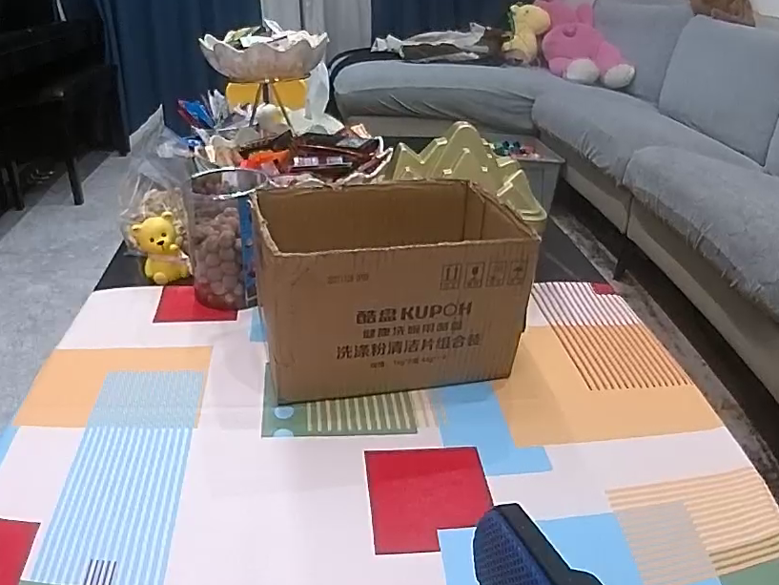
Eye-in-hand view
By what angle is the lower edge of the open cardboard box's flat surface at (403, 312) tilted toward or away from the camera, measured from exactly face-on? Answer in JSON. {"direction": "away", "degrees": 35}
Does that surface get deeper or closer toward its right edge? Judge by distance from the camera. deeper
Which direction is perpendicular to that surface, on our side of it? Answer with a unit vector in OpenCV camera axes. (0.28, 0.52, -0.81)
